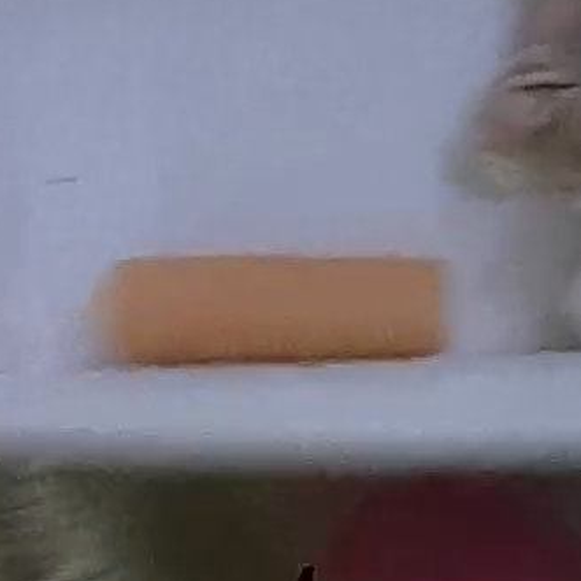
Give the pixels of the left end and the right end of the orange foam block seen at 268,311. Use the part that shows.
90,314 and 448,309
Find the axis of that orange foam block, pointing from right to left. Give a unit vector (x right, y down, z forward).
[-0.99, 0.02, 0.17]
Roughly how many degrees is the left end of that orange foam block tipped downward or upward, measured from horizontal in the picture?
1° downward
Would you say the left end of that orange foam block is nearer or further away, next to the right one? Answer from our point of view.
further away
